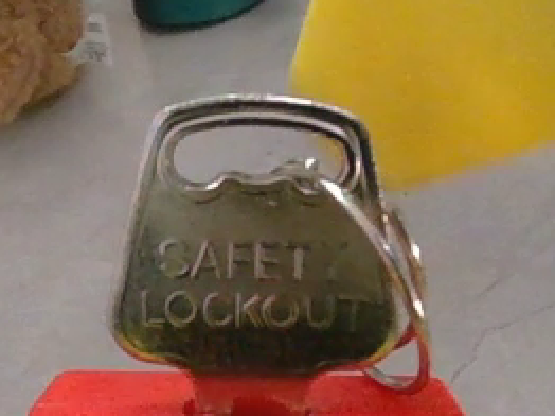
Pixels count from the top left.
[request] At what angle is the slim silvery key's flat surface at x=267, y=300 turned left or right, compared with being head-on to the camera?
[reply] left by 4°
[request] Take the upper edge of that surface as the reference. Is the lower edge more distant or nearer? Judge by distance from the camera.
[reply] nearer
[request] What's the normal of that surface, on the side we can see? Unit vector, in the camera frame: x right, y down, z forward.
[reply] x=-0.05, y=-0.25, z=-0.97
